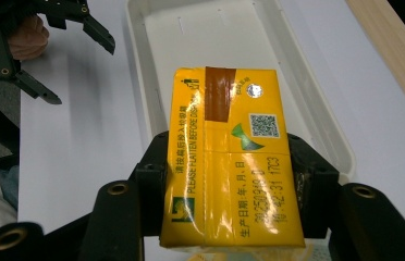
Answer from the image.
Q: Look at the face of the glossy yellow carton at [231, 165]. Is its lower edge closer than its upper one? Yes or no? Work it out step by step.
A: Normal (right, down, forward): x=-0.01, y=-0.41, z=-0.91
Result: yes
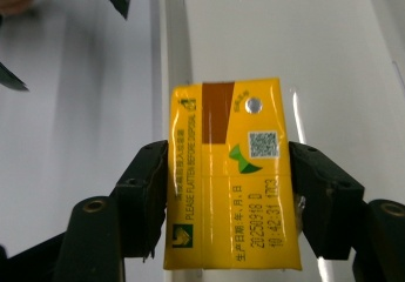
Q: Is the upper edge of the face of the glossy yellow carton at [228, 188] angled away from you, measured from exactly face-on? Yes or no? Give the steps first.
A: Normal (right, down, forward): x=-0.08, y=-0.32, z=-0.94
Result: yes
